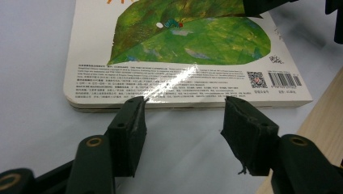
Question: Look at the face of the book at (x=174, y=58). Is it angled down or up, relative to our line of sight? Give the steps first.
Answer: Normal (right, down, forward): (0.23, -0.42, -0.88)
Result: Up

